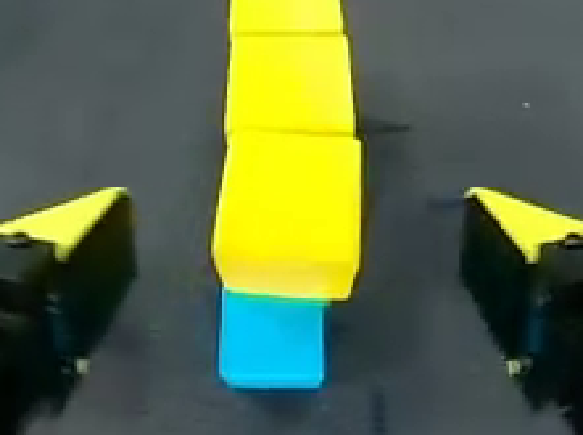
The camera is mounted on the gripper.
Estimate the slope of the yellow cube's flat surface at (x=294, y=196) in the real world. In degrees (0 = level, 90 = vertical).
3 degrees
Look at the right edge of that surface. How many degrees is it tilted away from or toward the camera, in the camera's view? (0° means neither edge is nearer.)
toward the camera by 3 degrees
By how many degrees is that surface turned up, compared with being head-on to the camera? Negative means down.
22
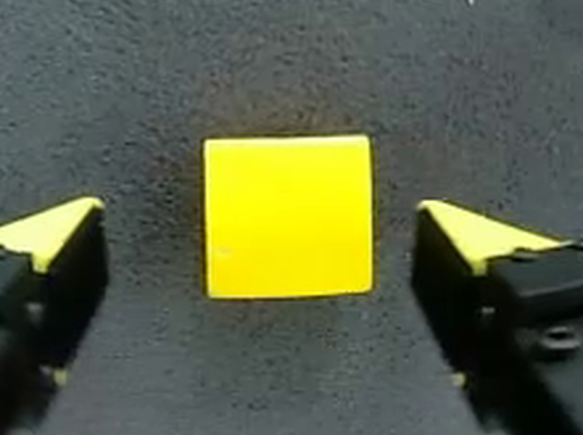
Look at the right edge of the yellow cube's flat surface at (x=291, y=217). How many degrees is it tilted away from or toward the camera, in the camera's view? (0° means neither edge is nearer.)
away from the camera by 5 degrees
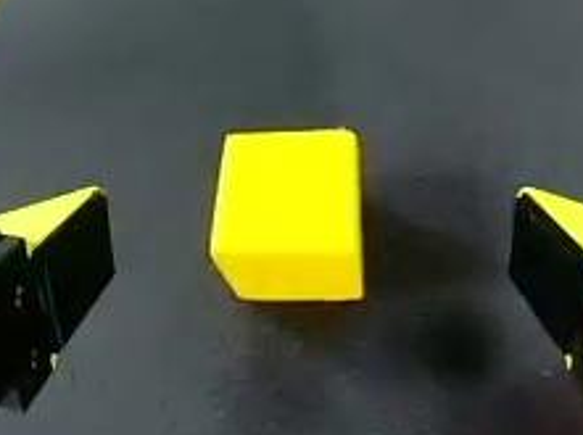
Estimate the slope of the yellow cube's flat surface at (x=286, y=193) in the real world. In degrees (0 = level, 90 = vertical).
0 degrees
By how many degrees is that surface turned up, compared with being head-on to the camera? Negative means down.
29
